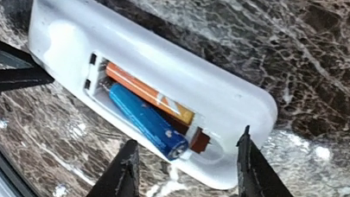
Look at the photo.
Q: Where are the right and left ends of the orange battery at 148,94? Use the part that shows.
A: 192,119 and 105,66
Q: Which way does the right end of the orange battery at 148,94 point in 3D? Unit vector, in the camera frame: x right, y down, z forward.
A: [0.84, 0.48, -0.26]
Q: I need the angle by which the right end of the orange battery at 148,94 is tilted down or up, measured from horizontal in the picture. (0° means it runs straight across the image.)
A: down by 31°
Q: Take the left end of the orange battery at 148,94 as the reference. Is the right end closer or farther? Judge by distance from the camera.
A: closer
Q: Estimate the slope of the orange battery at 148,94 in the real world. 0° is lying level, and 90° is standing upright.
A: 1°
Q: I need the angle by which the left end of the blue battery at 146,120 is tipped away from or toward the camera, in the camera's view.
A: away by 24°
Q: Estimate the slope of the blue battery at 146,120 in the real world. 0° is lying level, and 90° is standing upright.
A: 12°
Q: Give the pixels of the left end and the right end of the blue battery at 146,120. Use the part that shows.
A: 112,85 and 182,153
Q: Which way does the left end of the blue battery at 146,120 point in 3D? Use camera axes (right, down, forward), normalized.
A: [-0.70, -0.61, 0.37]
